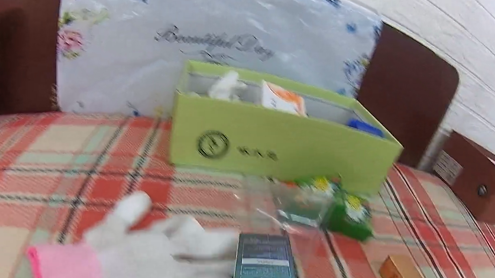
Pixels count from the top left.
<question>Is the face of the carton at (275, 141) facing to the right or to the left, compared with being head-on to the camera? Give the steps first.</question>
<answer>Normal (right, down, forward): x=0.09, y=0.47, z=-0.88
Result: To the right</answer>
